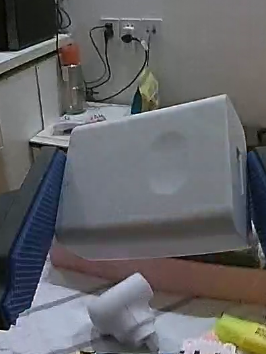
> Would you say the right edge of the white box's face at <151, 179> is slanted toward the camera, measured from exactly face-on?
Yes.
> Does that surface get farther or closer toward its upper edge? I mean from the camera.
Farther.
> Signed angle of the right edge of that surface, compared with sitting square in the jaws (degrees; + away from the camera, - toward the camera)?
-20
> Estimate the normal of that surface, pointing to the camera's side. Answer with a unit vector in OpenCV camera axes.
[-0.38, -0.34, -0.86]
